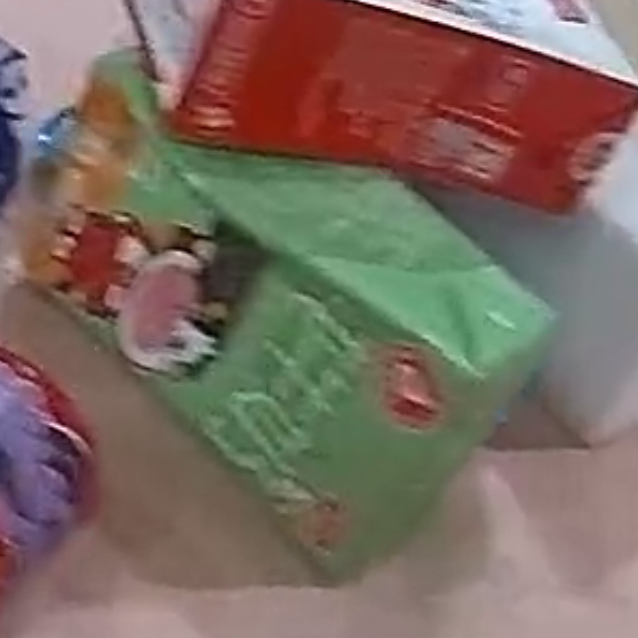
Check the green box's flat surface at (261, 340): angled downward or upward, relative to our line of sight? down
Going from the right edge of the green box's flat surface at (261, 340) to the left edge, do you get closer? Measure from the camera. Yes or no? no
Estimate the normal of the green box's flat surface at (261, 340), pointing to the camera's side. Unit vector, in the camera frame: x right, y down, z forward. [-0.57, 0.25, -0.78]
